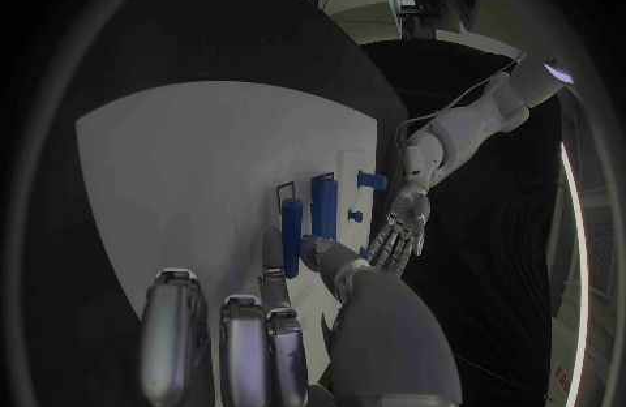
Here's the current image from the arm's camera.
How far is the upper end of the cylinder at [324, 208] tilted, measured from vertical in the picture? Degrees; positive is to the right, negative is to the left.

1

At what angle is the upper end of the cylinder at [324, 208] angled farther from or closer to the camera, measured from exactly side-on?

Closer by 8 degrees.

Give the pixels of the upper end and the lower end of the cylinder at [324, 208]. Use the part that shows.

[324, 178] and [323, 239]

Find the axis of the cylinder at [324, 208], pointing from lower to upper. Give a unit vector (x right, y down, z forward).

[0.00, -0.99, -0.11]

